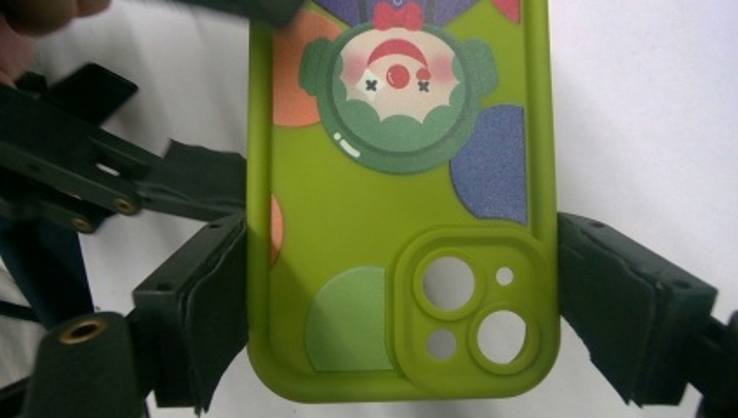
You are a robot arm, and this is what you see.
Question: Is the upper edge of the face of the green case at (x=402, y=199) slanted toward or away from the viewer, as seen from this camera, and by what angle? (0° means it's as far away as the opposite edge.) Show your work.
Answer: Normal (right, down, forward): x=-0.01, y=-0.05, z=-1.00
Result: 4 degrees away from the viewer.

